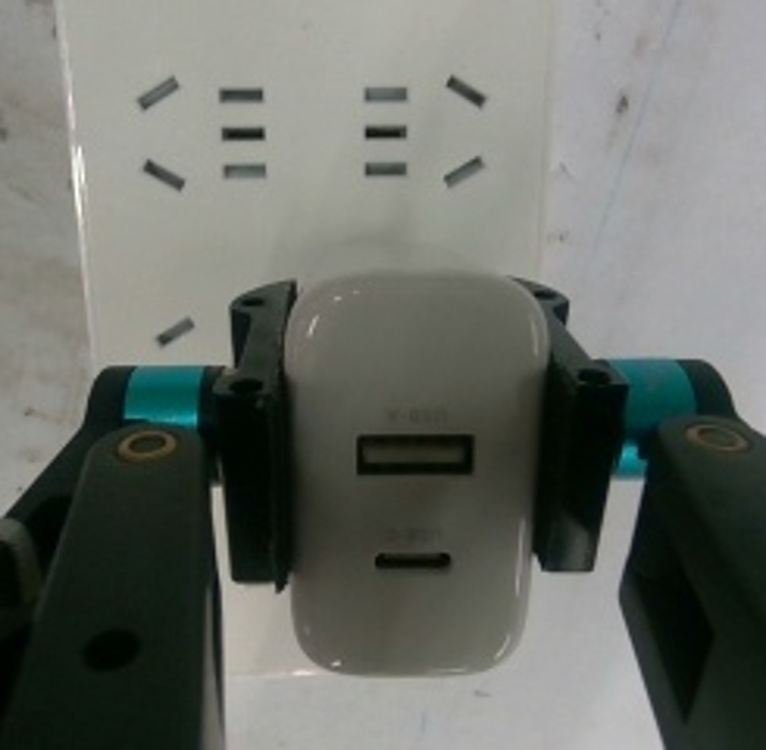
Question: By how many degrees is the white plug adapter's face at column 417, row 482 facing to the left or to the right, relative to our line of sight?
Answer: to the right by 7°

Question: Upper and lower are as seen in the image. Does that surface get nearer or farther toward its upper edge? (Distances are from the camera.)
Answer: nearer

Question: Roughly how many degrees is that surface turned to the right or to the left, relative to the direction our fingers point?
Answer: 0°

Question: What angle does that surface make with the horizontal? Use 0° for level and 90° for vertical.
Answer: 3°

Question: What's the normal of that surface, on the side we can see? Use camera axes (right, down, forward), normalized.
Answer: (0.07, 0.24, -0.97)

